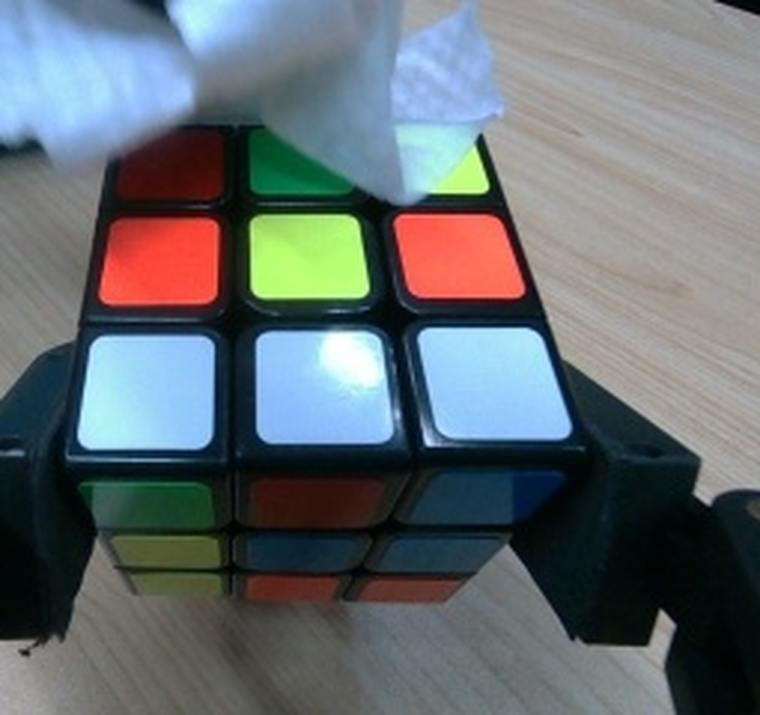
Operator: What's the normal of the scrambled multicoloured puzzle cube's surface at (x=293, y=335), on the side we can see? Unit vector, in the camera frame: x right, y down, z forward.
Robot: x=0.17, y=-0.55, z=-0.82
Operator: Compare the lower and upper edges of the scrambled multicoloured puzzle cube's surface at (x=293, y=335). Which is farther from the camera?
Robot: The upper edge.
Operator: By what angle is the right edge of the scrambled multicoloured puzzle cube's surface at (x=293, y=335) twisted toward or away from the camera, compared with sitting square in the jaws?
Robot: 2 degrees toward the camera.
